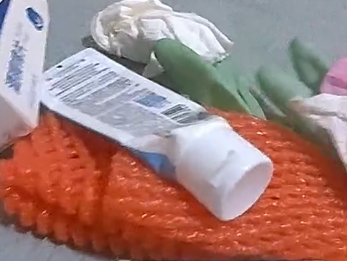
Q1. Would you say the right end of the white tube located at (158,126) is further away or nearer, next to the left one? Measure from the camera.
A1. nearer

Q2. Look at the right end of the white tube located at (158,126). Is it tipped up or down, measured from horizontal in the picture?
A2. down

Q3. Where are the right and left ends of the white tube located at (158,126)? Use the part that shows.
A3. (262,193) and (52,62)

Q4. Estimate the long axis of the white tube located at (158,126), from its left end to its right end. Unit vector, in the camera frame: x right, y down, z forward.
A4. (0.59, 0.37, -0.72)

